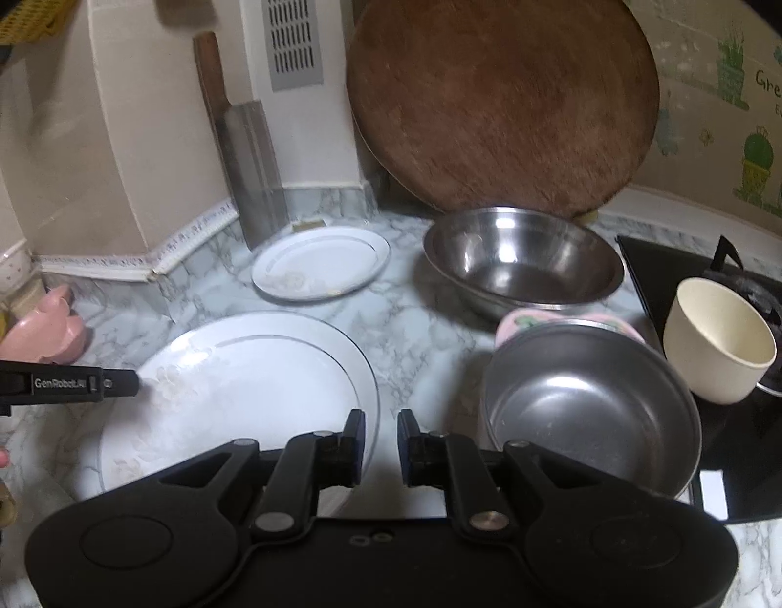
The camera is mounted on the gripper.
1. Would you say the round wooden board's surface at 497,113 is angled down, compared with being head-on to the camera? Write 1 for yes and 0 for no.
1
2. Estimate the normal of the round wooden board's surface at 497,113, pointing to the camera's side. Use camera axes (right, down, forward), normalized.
(-0.19, 0.63, -0.75)
